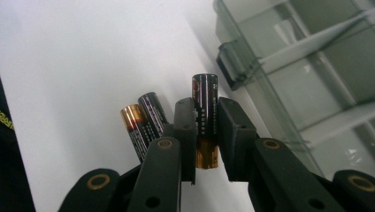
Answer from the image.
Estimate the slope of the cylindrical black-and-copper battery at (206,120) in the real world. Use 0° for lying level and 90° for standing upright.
0°.

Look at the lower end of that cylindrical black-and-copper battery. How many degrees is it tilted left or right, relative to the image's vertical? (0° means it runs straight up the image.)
Right by 2°.

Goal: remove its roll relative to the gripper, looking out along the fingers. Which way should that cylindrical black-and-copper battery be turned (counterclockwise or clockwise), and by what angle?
Turn it clockwise by 2°.

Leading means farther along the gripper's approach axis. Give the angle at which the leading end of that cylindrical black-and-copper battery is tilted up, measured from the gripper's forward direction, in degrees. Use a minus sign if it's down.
61

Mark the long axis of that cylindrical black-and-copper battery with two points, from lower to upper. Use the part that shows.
(207,168) and (204,74)

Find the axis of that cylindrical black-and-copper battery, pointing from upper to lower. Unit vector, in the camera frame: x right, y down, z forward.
(0.02, 0.98, -0.18)

